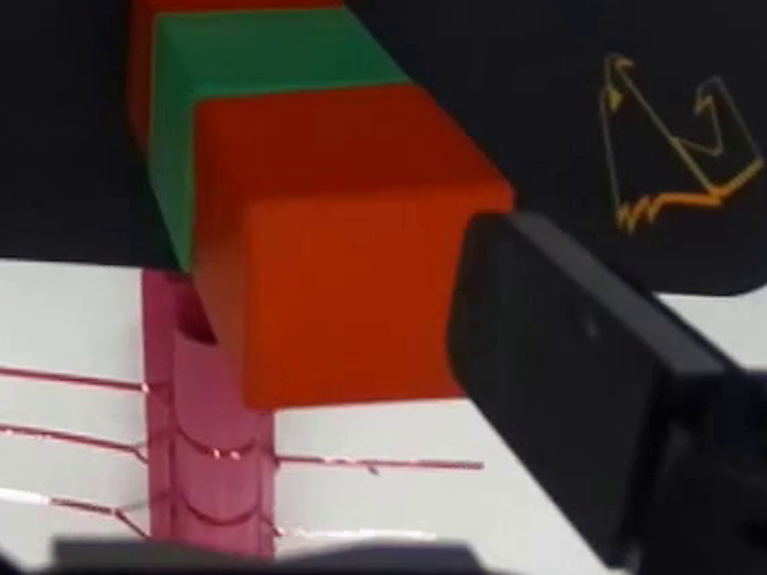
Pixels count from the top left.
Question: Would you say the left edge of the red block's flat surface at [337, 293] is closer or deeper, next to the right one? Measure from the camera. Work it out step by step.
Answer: Normal (right, down, forward): x=0.26, y=0.51, z=-0.82
Result: Closer.

